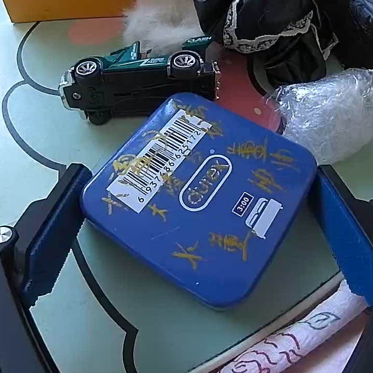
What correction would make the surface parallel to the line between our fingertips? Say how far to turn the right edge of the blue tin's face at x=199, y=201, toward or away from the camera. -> turn it 1 deg away from the camera
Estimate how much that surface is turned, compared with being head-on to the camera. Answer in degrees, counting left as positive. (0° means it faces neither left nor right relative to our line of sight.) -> 0
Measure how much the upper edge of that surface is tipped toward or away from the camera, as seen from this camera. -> 19 deg away from the camera
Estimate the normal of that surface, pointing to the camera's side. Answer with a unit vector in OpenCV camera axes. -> [-0.03, -0.37, -0.93]
